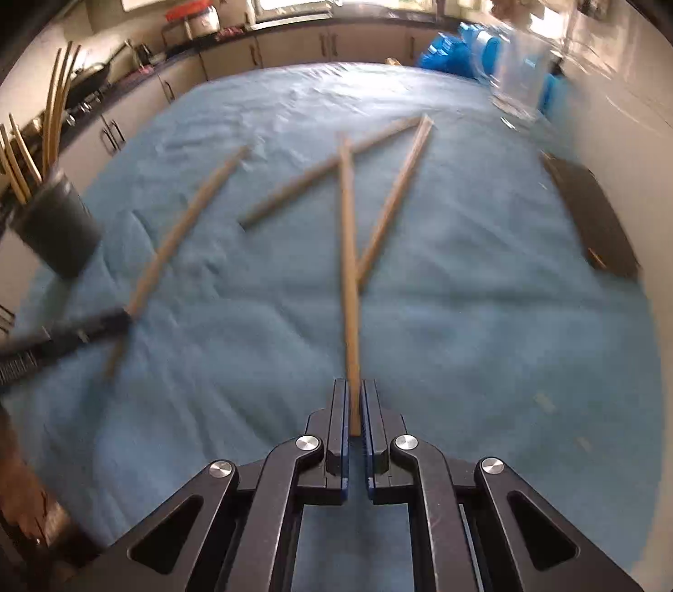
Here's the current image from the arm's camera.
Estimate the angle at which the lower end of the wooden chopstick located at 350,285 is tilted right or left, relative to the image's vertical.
2 degrees right.

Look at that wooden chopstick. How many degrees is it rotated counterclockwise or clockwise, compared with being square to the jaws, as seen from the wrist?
2 degrees counterclockwise.

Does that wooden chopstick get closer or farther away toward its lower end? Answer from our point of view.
Closer.

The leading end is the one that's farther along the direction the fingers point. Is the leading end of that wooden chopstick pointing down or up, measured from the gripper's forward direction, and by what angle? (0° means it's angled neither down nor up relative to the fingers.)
50 degrees up.

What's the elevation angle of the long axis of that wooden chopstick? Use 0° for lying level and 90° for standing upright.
1 degree.

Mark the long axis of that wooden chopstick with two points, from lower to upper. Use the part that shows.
355,436 and 344,136

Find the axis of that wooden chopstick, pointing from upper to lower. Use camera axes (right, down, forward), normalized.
(0.01, 0.87, -0.49)

